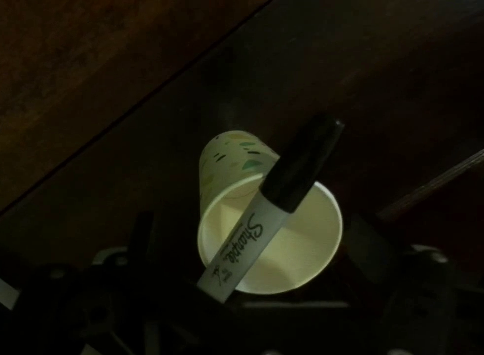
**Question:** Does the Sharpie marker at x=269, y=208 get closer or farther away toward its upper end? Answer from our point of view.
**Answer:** Closer

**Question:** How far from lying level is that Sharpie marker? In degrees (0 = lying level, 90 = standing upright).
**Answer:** 2 degrees

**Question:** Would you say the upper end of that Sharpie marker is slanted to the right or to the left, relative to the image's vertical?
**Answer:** Right

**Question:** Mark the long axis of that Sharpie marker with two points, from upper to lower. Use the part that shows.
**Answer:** x=334, y=118 and x=208, y=295

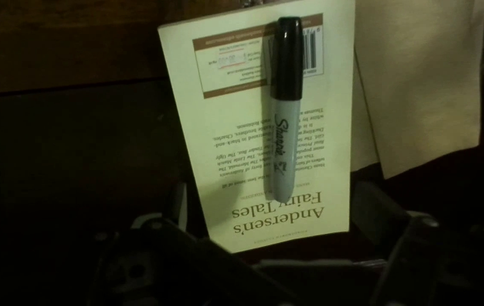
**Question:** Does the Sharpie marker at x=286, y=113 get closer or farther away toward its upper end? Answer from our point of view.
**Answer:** Closer

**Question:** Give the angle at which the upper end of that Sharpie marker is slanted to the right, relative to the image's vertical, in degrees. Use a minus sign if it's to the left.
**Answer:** 2

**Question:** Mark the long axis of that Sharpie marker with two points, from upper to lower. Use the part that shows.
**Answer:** x=289, y=16 and x=283, y=203

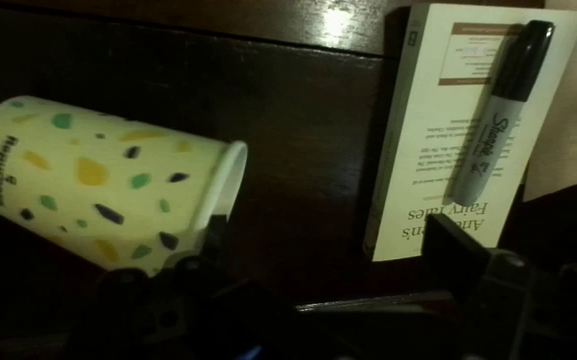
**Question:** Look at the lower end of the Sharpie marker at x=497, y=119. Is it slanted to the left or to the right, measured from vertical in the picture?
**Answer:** Left

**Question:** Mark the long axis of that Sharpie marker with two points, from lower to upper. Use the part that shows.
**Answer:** x=459, y=204 and x=542, y=20

